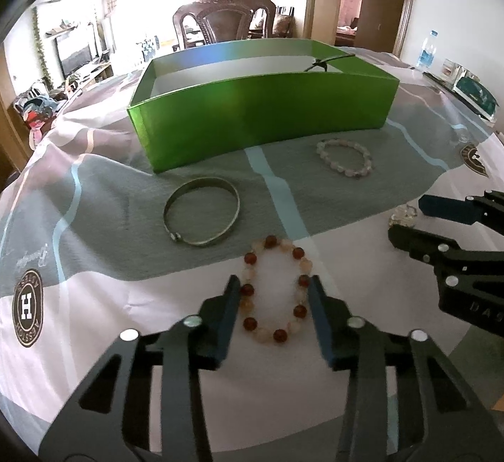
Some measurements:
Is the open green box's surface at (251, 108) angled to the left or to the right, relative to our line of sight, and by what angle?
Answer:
19° right.
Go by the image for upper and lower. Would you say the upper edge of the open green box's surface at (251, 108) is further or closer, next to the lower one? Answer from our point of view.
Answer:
Closer.
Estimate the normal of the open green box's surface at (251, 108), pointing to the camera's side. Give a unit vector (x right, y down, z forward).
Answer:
[0.32, 0.80, -0.50]
